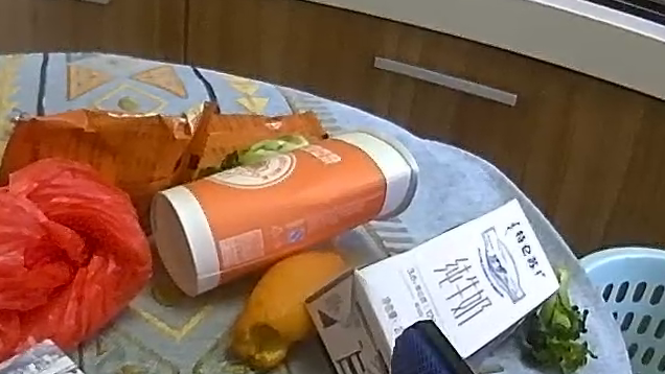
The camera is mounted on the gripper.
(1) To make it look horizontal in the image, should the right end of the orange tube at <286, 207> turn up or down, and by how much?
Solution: Turn it down by 23 deg.
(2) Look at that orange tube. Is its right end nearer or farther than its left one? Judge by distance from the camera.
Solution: Farther.
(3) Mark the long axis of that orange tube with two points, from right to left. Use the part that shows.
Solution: <412, 152> and <158, 259>
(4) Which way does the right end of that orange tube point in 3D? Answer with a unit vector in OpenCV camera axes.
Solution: (0.84, -0.36, 0.40)
